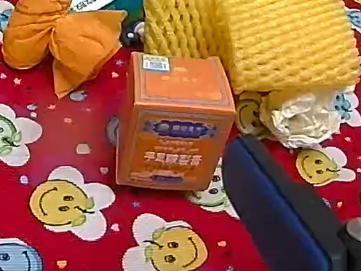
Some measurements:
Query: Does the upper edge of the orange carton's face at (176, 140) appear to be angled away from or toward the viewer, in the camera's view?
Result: Toward the viewer.
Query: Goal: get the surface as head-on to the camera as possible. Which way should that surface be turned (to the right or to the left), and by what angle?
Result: Turn it to the left by 8°.
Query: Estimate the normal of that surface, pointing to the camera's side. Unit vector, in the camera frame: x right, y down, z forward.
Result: x=0.12, y=0.60, z=-0.79
